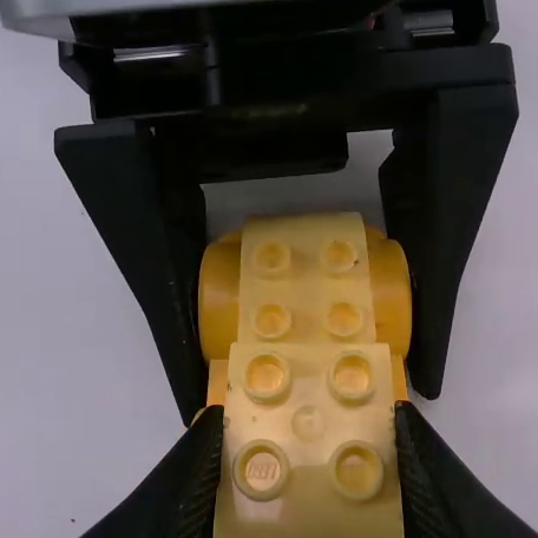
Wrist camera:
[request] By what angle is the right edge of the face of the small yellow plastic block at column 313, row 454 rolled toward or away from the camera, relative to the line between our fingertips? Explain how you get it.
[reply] Normal (right, down, forward): x=-0.10, y=-0.46, z=-0.88
Line between the fingertips: x=1.00, y=-0.01, z=-0.09
Result: Toward by 1°.
